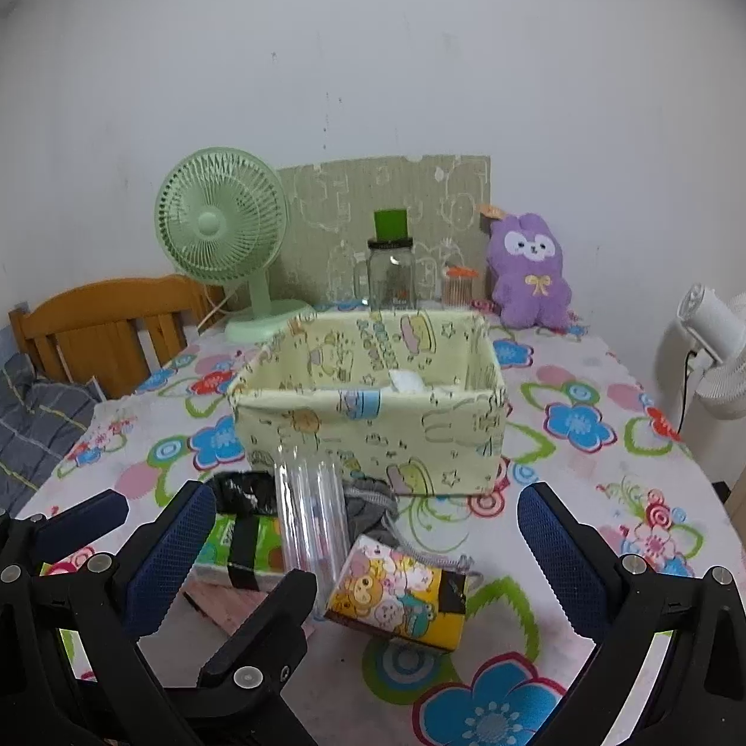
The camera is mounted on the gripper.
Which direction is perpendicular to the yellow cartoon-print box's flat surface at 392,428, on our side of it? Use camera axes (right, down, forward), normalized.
[-0.12, 0.52, -0.84]
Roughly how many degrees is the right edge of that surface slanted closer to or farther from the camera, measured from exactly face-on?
closer to the camera by 6 deg
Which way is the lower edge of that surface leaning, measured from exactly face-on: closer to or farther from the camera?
farther from the camera
